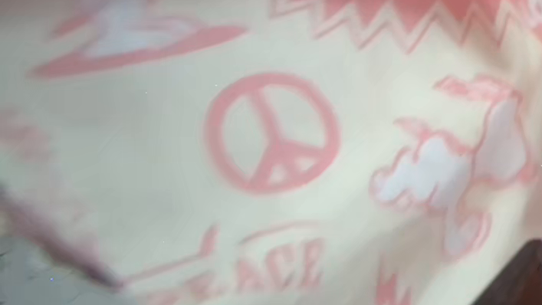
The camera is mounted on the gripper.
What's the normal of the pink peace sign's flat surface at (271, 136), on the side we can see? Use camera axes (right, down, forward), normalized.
x=-0.43, y=0.44, z=-0.78
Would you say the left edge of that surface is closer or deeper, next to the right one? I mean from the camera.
Deeper.
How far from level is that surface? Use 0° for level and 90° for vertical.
16°.
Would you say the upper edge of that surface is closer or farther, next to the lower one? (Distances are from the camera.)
Closer.
